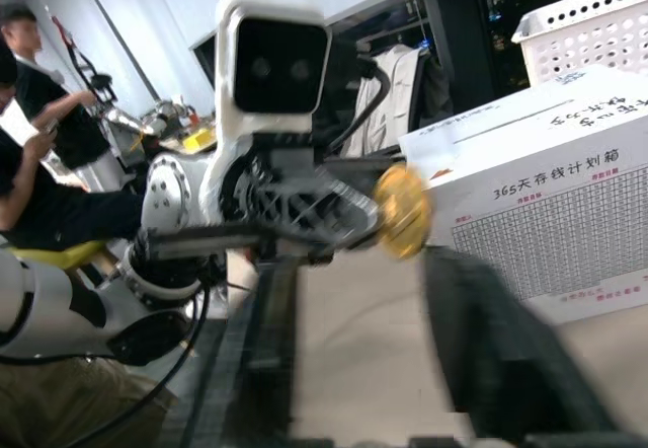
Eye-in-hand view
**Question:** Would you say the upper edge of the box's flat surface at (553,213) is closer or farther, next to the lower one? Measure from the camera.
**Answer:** Closer

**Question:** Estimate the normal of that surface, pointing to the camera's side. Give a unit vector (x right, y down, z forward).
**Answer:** (-0.17, 0.39, -0.90)

